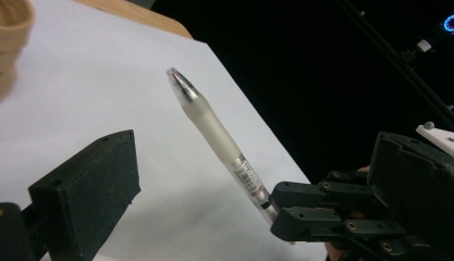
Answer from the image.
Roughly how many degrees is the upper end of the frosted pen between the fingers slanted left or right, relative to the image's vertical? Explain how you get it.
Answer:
Ends: upper x=169, y=69; lower x=276, y=221
Result: Left by 35 deg.
